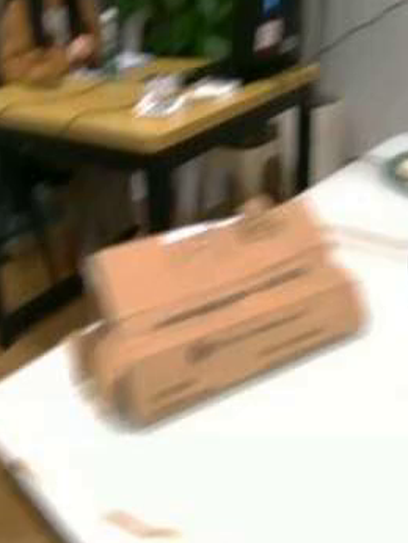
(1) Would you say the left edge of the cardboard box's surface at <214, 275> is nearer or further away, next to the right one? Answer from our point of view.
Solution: nearer
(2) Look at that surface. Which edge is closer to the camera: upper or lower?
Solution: lower
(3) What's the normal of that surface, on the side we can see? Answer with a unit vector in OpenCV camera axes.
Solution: (0.21, -0.58, -0.78)
